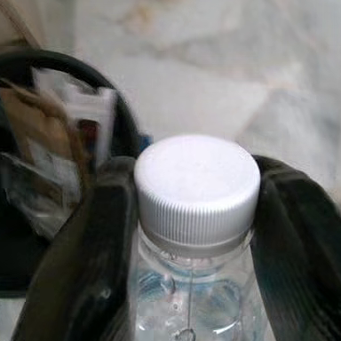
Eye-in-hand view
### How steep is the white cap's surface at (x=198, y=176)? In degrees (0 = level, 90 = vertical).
41°

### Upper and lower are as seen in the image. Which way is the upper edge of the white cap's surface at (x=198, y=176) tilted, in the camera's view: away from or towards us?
Away from us

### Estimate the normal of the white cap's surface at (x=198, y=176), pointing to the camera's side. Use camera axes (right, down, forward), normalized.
x=0.05, y=-0.80, z=-0.60

